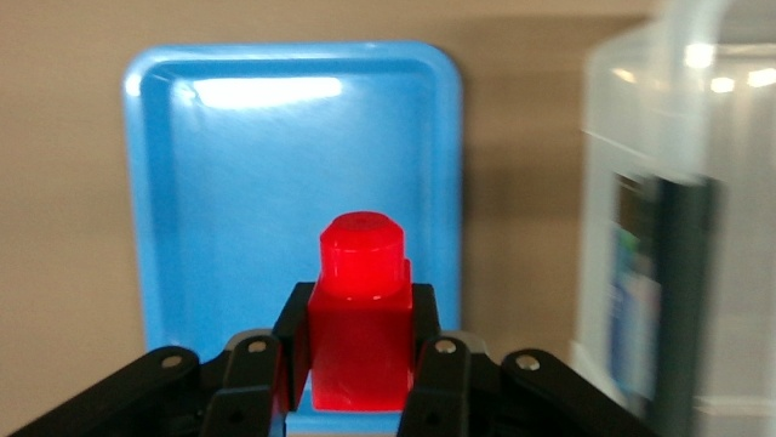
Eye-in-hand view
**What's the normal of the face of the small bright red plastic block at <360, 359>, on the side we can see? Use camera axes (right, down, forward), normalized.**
[-0.01, 0.31, -0.95]

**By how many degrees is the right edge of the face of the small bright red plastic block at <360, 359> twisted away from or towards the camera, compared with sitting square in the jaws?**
0 degrees

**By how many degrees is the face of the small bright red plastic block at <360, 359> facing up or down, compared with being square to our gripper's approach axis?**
5 degrees down

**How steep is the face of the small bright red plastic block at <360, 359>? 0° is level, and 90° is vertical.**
2 degrees

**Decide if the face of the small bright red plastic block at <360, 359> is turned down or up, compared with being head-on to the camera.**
down

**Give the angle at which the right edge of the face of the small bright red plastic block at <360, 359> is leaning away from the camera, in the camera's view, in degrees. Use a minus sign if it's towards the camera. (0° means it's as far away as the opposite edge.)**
-4

